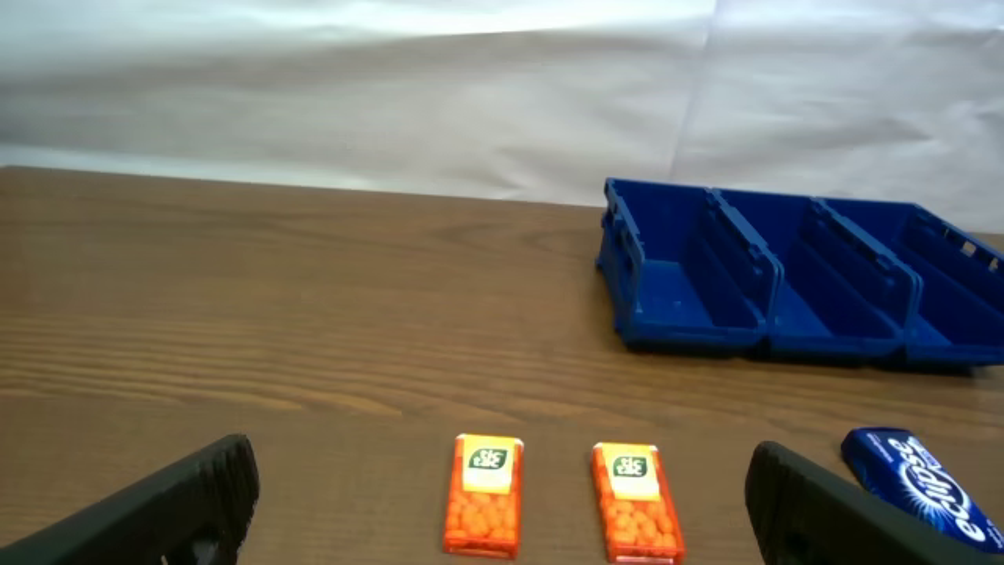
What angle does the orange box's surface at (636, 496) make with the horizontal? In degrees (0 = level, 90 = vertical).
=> 3 degrees.
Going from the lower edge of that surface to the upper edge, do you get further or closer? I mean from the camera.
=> Further.
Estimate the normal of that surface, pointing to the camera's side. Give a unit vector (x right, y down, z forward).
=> x=0.04, y=-0.82, z=-0.56
